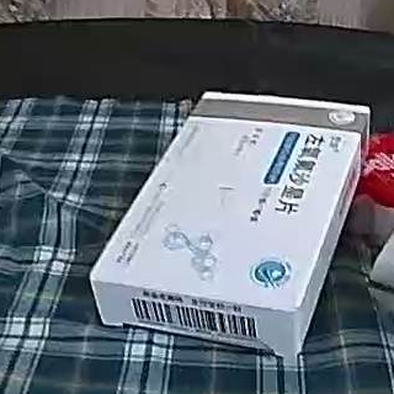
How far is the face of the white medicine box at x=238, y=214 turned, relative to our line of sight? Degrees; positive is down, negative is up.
-49
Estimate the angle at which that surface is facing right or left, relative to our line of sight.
Left by 9 degrees
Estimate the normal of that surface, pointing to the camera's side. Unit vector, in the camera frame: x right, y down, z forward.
(-0.14, -0.76, -0.63)
